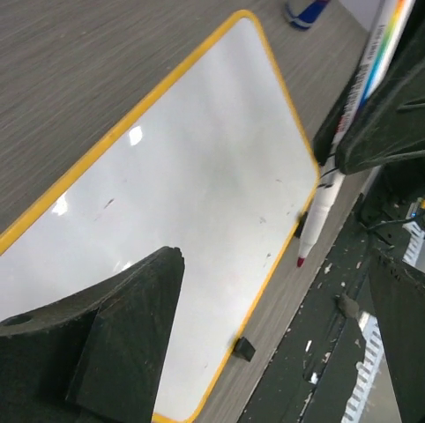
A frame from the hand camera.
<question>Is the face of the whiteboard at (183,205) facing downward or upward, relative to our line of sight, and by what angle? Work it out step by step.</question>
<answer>Normal (right, down, forward): (0.71, 0.11, -0.70)
Result: 7° down</answer>
